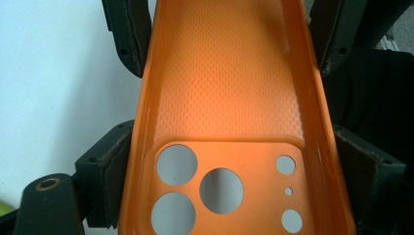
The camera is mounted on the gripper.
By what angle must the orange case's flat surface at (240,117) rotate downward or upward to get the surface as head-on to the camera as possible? Turn it downward by 21°.
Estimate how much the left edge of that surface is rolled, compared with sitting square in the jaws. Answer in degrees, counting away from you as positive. -1
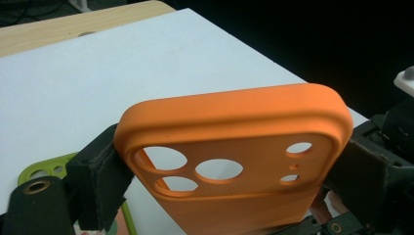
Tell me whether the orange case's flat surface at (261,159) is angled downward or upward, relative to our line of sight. Downward.
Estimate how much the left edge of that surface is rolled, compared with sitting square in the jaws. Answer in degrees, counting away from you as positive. 1
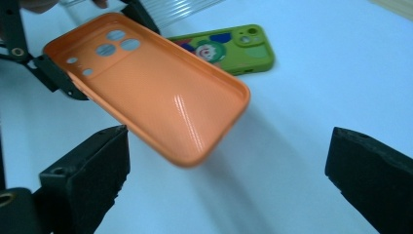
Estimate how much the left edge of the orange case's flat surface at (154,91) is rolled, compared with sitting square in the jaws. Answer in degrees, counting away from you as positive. 0
